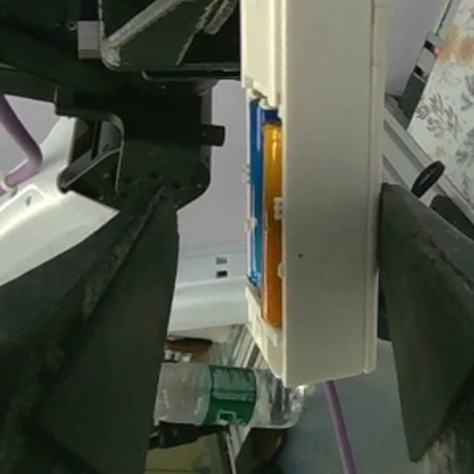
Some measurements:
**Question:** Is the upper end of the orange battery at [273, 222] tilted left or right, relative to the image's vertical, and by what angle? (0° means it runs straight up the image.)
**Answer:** 0 degrees

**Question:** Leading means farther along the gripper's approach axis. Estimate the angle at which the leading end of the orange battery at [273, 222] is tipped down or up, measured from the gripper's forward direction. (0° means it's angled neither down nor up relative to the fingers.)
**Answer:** 51 degrees up

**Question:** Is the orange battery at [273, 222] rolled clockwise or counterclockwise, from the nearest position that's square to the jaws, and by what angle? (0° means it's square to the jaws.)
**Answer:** 1 degree clockwise

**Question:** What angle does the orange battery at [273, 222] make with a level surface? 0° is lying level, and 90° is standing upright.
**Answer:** 15 degrees

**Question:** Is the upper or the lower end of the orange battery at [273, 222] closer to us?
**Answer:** Upper

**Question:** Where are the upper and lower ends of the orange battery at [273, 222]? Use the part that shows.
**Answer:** [273, 121] and [272, 326]

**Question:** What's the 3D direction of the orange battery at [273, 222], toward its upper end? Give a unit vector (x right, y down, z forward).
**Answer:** x=-0.01, y=-0.93, z=-0.36

